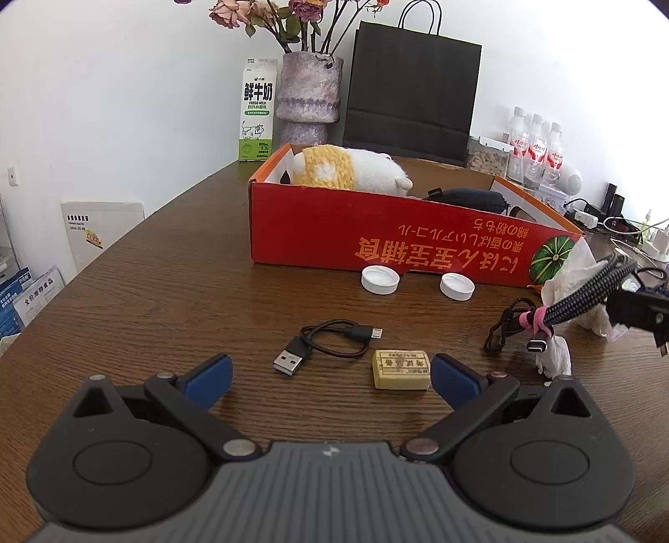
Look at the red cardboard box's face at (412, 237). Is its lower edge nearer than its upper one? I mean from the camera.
no
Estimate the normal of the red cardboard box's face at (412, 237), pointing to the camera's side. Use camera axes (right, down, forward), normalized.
x=0.00, y=0.56, z=-0.83
